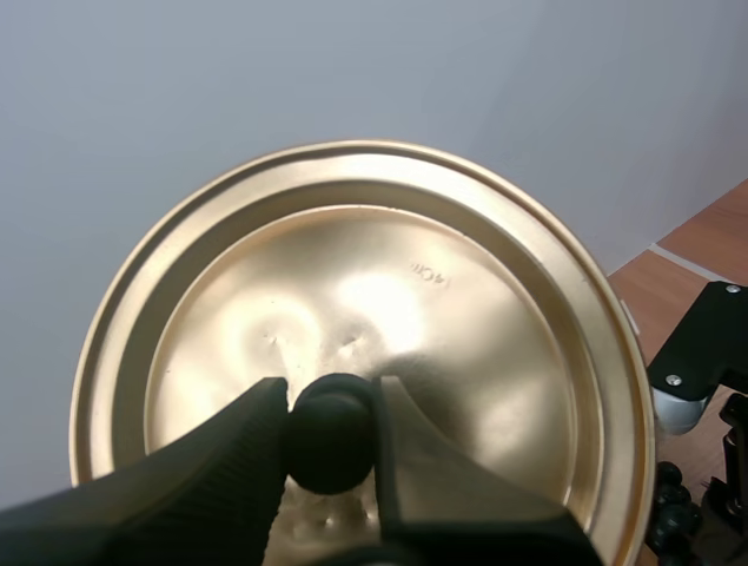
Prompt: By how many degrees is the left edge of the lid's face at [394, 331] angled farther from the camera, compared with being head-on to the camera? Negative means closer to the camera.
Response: 6

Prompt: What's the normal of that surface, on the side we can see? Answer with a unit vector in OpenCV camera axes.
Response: [-0.15, -0.11, -0.98]

